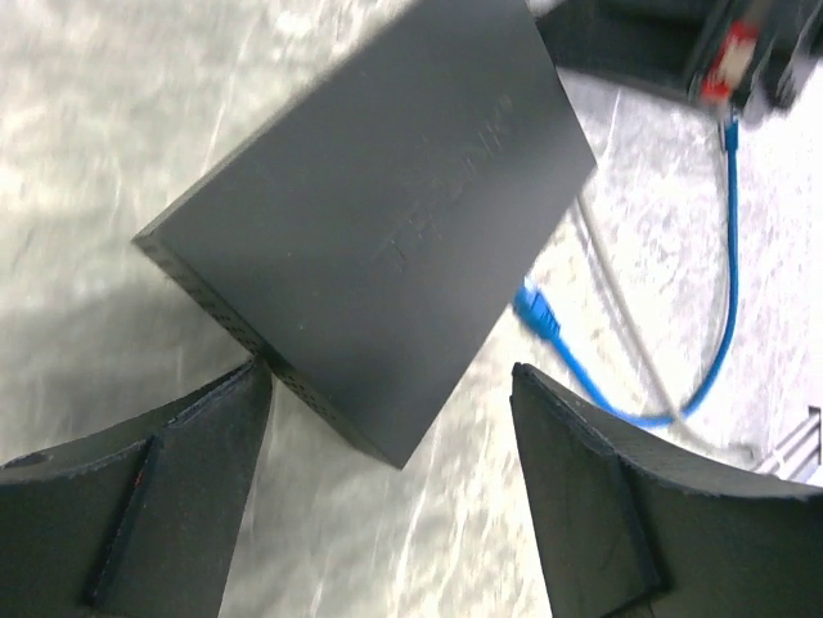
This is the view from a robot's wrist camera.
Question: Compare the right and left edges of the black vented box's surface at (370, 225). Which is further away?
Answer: Right

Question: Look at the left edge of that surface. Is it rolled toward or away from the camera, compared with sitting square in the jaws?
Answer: Toward

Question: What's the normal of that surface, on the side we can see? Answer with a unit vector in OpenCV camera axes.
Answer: [0.65, 0.03, -0.76]

